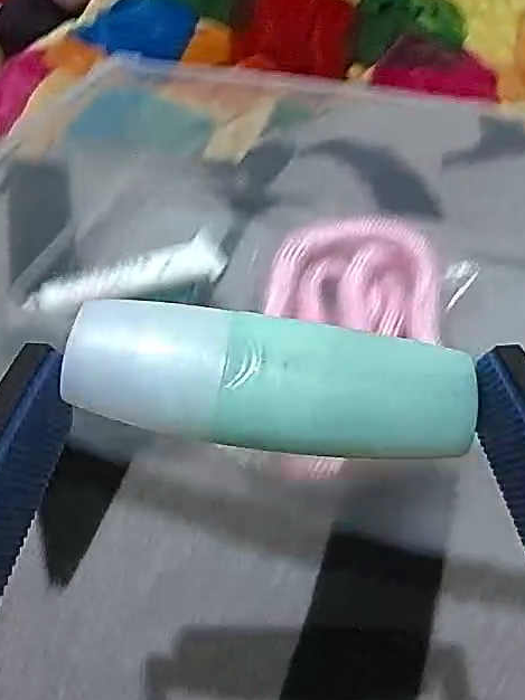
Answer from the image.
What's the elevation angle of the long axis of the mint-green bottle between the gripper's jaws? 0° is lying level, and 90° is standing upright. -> 9 degrees
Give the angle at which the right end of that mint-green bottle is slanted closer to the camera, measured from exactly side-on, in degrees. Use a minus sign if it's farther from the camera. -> -1
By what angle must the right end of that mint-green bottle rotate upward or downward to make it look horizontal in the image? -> turn it upward by 7 degrees
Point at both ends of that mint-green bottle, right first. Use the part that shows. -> x=479, y=409 and x=63, y=355
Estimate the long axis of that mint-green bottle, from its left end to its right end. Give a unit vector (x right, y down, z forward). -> x=0.99, y=0.13, z=0.00
